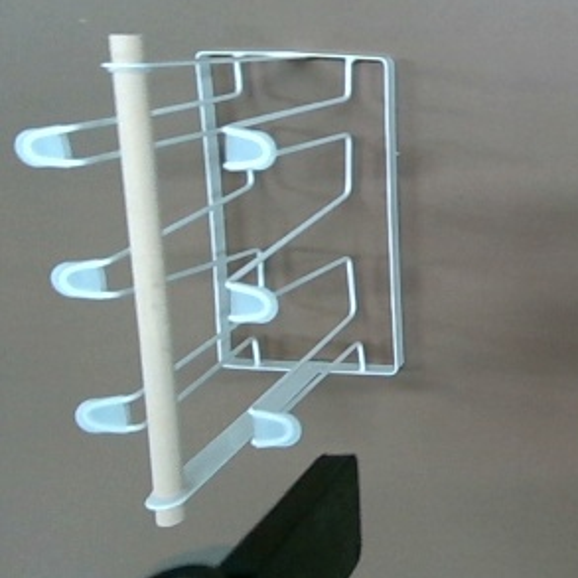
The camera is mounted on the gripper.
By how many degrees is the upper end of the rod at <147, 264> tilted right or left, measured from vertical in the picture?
6° left.
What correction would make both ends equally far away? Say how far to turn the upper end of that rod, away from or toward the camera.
Turn it 19° away from the camera.
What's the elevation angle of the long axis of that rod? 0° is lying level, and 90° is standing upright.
1°.
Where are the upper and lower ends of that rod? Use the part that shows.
<125, 34> and <171, 497>
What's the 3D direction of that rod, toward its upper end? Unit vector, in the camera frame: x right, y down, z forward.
x=-0.07, y=-0.94, z=-0.34
